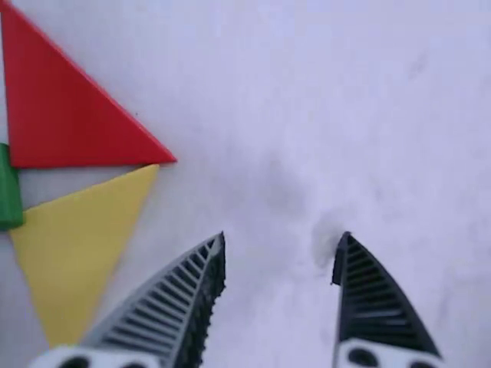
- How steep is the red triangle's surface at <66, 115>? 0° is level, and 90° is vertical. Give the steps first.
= Normal (right, down, forward): [-0.06, 0.08, -0.99]
Up: [-0.05, 0.04, -1.00]
Result: 2 degrees
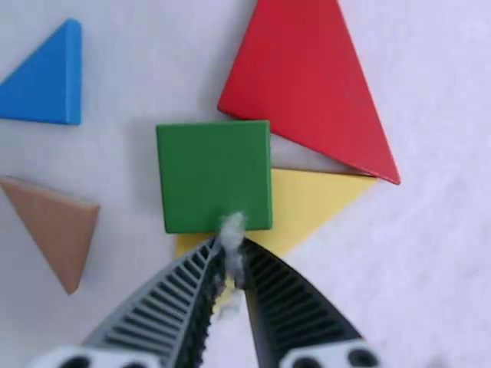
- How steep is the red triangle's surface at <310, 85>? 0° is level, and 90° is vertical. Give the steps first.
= Normal (right, down, forward): [0.00, 0.17, -0.98]
Up: [-0.02, 0.19, -0.98]
Result: 1 degree
